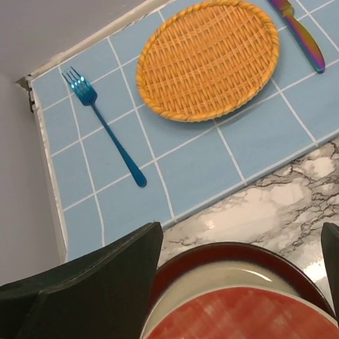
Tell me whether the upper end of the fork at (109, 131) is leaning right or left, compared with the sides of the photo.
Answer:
left
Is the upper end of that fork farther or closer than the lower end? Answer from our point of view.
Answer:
farther
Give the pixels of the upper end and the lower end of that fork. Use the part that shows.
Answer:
(69, 67) and (144, 186)
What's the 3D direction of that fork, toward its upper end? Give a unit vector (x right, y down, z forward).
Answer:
(-0.47, -0.70, 0.54)
